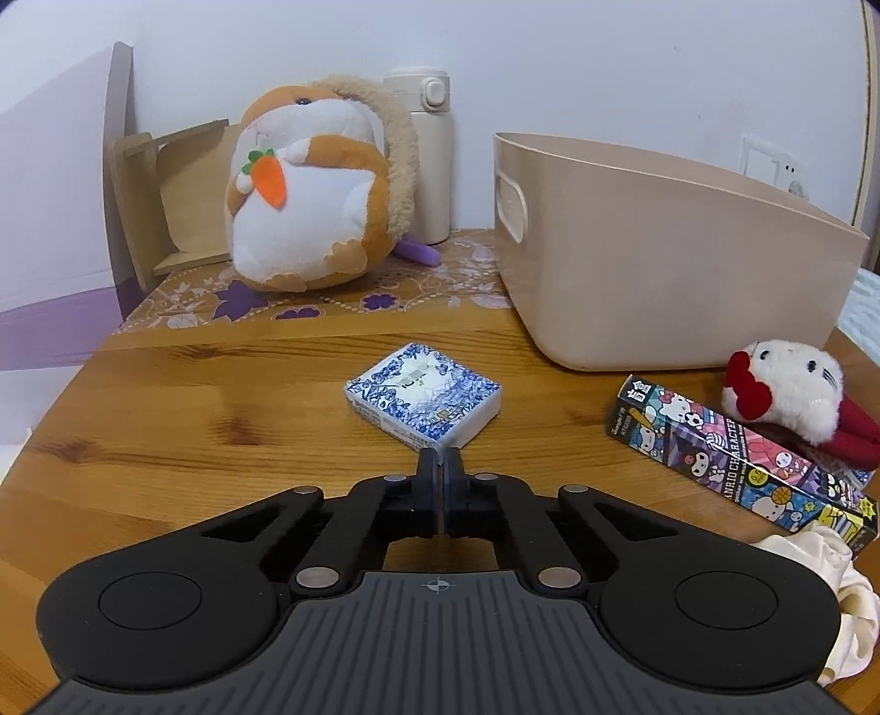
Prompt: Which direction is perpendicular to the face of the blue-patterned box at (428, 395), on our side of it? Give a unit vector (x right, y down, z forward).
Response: x=-0.08, y=-0.74, z=-0.67

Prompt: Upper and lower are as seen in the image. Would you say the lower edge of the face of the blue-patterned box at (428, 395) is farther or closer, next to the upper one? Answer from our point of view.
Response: closer

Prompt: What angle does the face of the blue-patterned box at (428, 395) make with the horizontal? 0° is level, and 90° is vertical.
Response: 8°

